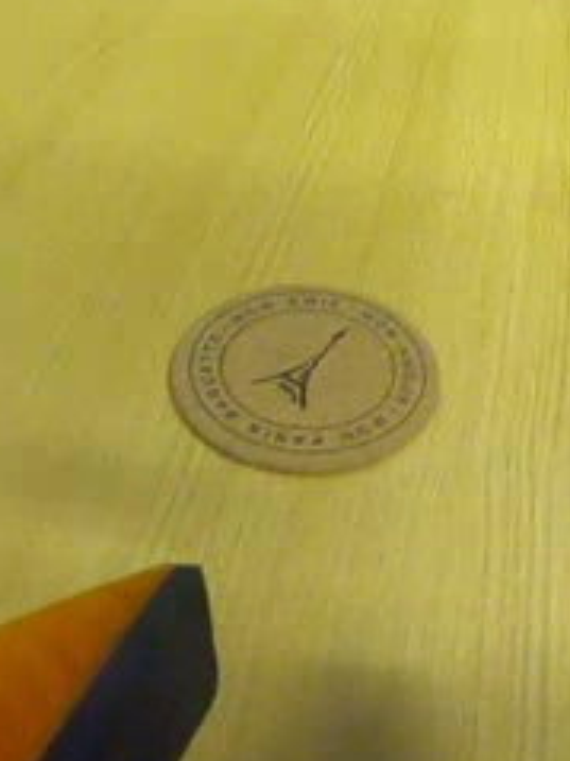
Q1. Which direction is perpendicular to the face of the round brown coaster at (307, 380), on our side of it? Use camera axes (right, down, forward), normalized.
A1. [-0.01, -0.61, -0.79]

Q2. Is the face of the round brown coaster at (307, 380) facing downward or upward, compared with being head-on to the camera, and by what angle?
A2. 38 degrees up

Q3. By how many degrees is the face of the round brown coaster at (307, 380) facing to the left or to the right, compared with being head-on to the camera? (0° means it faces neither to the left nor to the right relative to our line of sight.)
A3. 1 degree right

